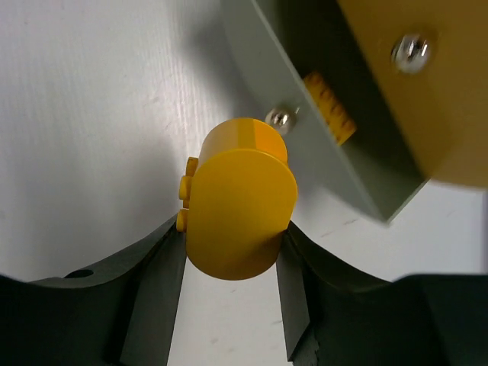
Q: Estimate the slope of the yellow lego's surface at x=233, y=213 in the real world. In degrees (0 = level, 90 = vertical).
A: 28 degrees.
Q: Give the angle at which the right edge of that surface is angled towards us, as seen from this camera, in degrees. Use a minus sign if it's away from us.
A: -3
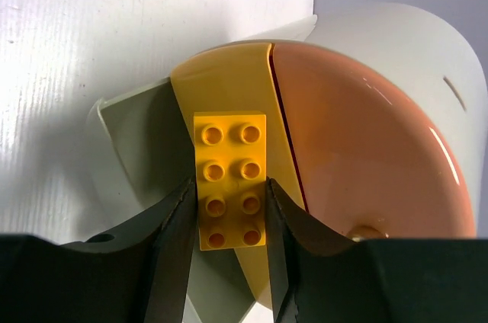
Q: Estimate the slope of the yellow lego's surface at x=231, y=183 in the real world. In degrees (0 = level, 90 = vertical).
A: 42 degrees.
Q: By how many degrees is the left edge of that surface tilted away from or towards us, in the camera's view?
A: Towards us by 4 degrees.
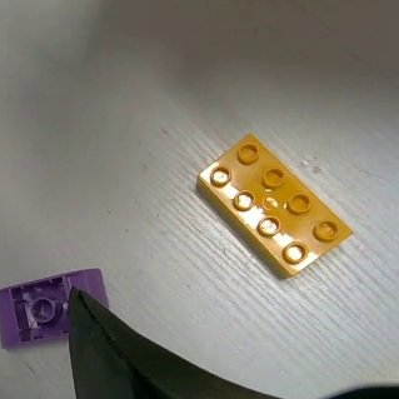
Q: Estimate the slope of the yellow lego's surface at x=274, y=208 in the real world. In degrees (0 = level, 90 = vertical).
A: 1 degree.
